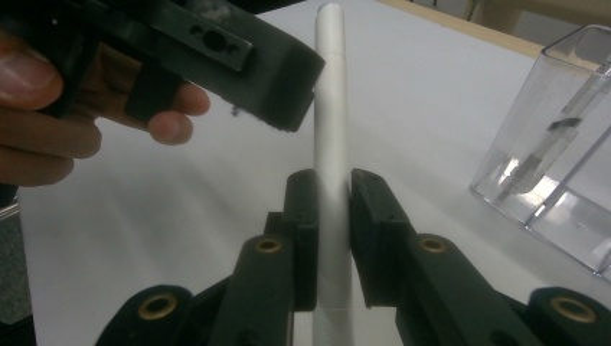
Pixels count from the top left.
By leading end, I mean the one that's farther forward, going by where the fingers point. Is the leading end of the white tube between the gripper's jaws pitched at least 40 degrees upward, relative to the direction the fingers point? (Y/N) Y
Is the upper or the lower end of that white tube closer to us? Lower
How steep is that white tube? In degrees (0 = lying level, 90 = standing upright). 27 degrees
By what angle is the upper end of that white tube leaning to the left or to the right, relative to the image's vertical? 1 degree left
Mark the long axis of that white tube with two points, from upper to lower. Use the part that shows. <330, 4> and <335, 345>
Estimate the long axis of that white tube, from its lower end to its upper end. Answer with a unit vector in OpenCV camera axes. x=0.01, y=-0.96, z=0.28
